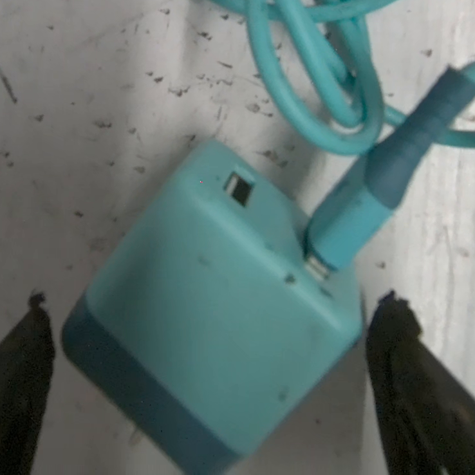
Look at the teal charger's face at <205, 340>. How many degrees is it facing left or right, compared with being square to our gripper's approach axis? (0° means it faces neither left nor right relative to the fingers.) Left by 11 deg
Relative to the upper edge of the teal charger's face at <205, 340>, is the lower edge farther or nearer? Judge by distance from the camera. Farther
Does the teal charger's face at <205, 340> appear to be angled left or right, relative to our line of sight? Left
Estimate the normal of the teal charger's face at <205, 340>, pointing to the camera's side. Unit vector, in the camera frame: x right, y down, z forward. [-0.09, 0.39, -0.92]
